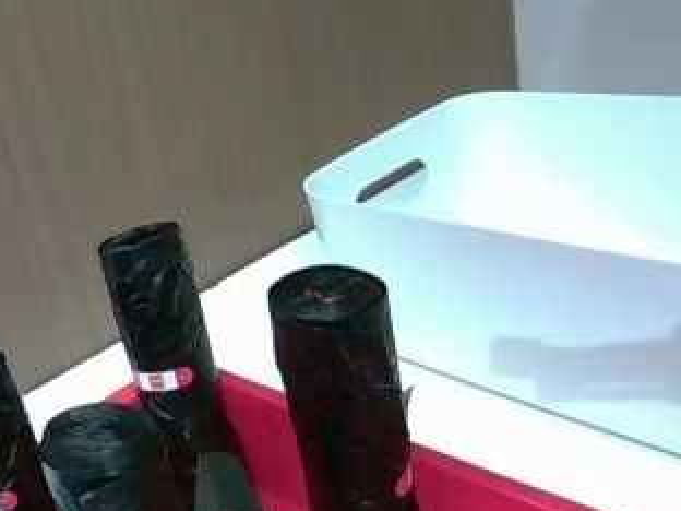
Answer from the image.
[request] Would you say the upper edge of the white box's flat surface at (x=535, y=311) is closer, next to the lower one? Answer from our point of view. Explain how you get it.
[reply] Normal (right, down, forward): [-0.66, 0.48, -0.58]
Result: yes
